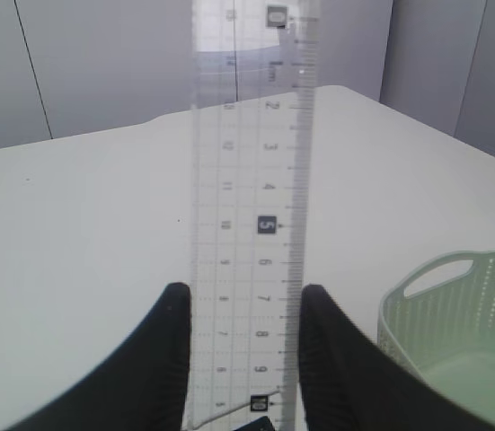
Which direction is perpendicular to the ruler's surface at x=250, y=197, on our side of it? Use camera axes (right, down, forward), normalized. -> (0.01, 0.20, -0.98)
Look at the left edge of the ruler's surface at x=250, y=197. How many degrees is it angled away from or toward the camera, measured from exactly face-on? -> 1° toward.
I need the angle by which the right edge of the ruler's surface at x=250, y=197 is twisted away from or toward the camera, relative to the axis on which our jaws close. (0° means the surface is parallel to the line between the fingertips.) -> 0°.
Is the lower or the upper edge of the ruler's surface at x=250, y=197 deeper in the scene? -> Lower.
